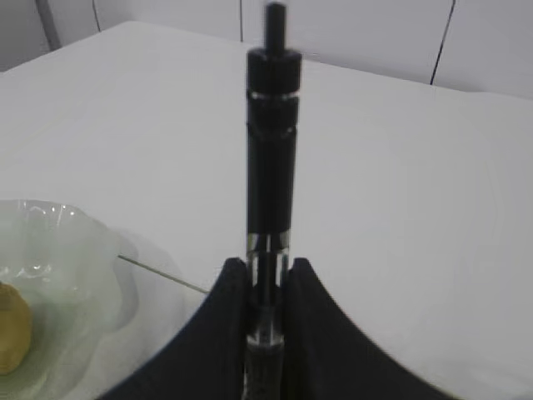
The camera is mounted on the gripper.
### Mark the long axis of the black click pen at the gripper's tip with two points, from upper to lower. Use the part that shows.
column 277, row 2 and column 263, row 399

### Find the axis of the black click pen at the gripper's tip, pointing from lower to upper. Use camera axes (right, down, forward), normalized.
(0.03, -0.88, -0.48)

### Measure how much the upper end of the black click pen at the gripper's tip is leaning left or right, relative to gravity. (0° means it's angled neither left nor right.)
0°

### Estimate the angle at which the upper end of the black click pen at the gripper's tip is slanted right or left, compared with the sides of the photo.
right by 2°

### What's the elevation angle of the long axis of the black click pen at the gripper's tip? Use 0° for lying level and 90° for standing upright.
78°

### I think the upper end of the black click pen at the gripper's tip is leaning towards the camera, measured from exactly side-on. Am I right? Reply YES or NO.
YES

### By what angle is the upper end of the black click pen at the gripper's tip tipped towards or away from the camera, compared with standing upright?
away by 12°

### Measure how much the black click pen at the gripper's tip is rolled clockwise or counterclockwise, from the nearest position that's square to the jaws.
clockwise by 1°

